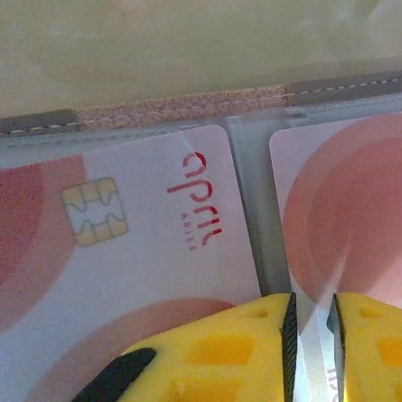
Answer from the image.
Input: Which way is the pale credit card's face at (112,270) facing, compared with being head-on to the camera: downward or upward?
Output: down
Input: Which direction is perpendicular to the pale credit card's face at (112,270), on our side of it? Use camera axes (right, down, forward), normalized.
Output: [0.13, 0.21, -0.97]
